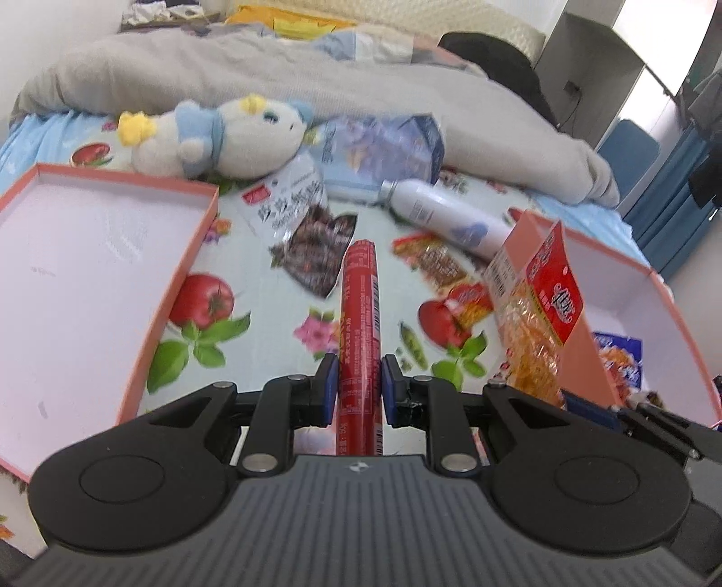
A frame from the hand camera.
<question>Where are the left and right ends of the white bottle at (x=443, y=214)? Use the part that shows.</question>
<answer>(x=382, y=185) and (x=503, y=245)</answer>
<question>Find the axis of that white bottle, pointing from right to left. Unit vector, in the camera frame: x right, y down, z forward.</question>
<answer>x=-0.90, y=-0.44, z=0.04</answer>
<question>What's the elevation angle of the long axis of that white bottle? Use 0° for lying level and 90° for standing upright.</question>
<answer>2°</answer>
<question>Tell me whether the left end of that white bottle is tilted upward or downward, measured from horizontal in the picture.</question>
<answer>up</answer>
